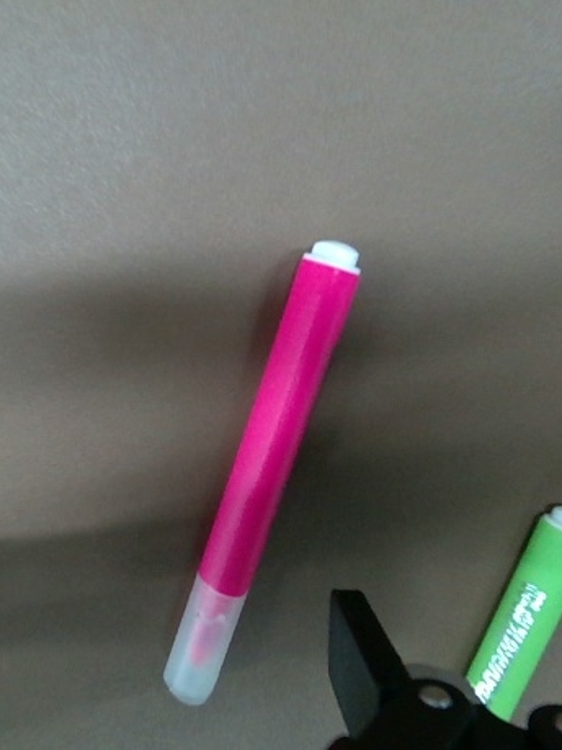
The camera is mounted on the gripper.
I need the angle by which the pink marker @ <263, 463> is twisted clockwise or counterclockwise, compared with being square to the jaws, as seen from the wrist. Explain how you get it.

Ends: lower <182, 701>; upper <337, 242>
Axis, upper to lower (right, down, forward): x=-0.31, y=0.93, z=0.19
Fingers: x=-0.15, y=-0.10, z=0.98
Result: clockwise by 17°

